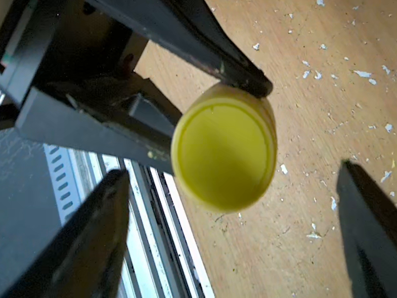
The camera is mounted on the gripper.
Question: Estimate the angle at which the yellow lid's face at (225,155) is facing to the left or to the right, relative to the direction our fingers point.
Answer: 7 deg left.

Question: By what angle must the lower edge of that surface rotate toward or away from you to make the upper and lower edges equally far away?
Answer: Turn it 20 deg toward me.

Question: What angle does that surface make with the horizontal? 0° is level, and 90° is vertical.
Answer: 20 deg.

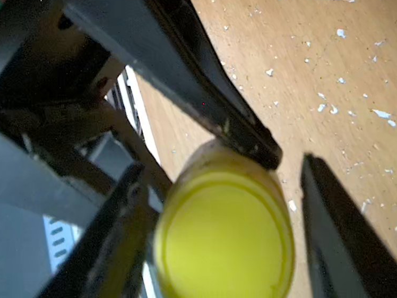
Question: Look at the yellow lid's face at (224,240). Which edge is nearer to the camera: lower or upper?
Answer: Upper.

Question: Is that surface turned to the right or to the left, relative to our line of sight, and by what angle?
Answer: 3 deg left.

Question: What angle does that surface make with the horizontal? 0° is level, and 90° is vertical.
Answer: 21 deg.

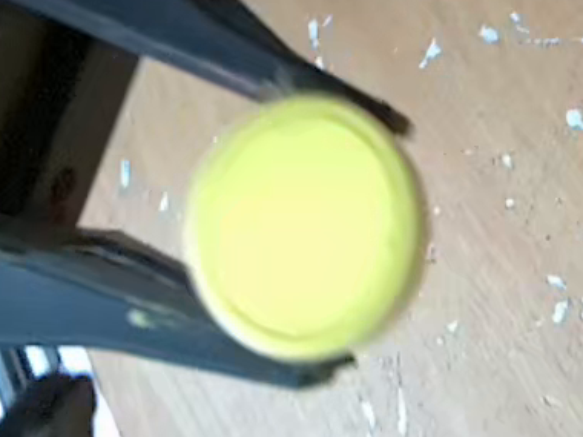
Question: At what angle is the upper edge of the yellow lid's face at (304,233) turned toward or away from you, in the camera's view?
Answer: 2 deg toward.

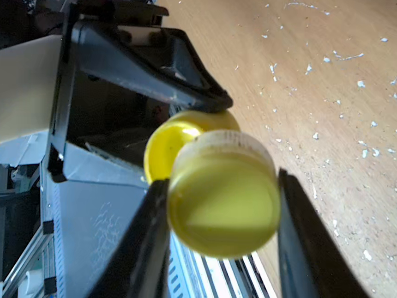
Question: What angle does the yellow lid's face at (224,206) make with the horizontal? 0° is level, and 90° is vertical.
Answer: 49 deg.

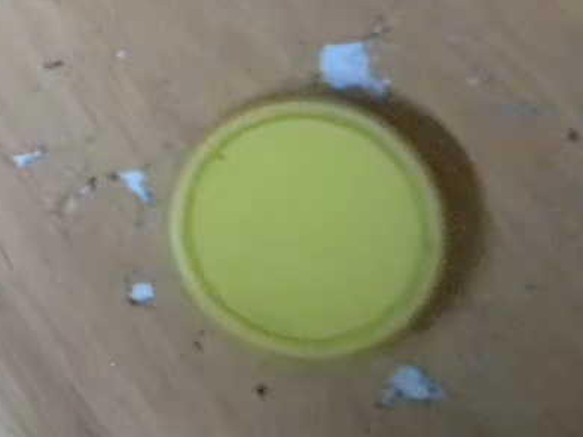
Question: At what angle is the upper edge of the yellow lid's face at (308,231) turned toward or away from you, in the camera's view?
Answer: 5 deg toward.

